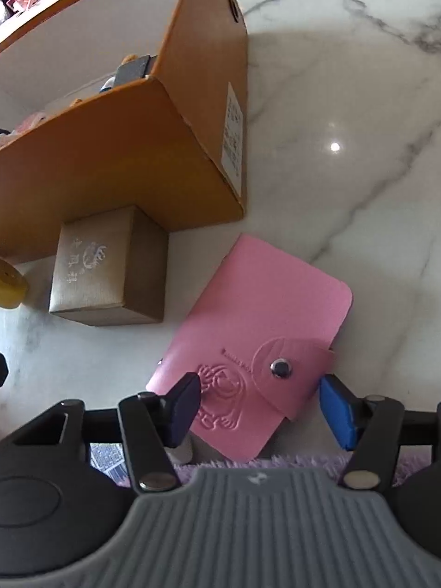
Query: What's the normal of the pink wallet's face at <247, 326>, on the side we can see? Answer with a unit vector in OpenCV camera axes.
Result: (-0.38, -0.27, -0.88)
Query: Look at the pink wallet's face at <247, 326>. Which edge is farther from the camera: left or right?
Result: Left.
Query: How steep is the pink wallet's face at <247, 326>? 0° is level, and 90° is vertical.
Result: 3 degrees.
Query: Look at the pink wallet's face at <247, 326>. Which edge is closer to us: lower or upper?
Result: Lower.
